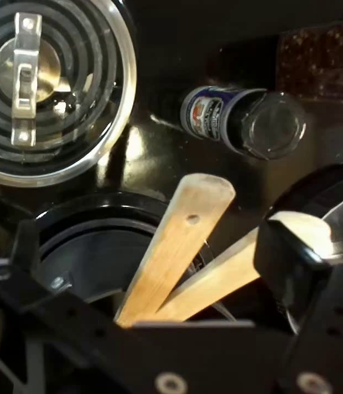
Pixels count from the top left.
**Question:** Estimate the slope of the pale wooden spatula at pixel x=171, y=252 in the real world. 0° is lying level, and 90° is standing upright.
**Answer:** 25°.

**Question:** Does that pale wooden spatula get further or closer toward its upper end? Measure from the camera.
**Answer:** Closer.

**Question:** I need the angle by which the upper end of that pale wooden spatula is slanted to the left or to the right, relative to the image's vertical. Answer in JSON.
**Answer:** {"direction": "right", "degrees": 30}

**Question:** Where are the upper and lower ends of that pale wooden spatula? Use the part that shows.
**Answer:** x=216, y=175 and x=126, y=329

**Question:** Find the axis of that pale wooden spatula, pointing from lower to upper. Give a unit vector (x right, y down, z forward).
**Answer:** (0.36, -0.73, -0.58)

